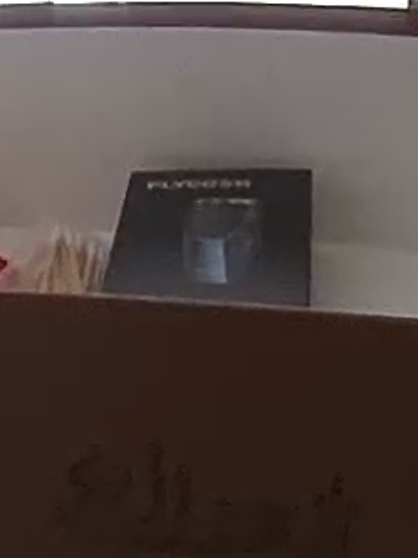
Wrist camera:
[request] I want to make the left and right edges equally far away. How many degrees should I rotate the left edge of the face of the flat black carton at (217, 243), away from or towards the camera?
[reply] turn it towards the camera by 7°
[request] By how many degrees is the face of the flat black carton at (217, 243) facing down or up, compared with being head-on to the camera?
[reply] up by 61°
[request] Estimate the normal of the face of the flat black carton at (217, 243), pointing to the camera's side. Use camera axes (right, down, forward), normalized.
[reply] x=-0.06, y=-0.86, z=-0.51
